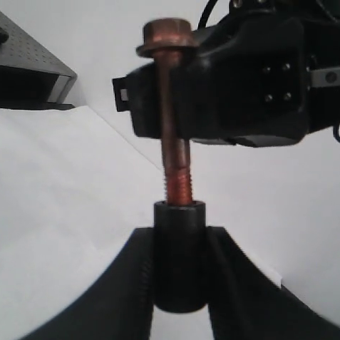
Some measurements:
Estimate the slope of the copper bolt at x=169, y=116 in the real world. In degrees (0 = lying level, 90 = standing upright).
48°
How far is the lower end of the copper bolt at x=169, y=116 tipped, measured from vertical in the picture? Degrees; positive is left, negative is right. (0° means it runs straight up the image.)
-7
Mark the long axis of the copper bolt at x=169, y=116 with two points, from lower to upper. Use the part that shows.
x=180, y=206 and x=158, y=19
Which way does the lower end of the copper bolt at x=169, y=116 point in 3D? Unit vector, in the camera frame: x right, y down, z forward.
(0.12, 0.96, 0.26)
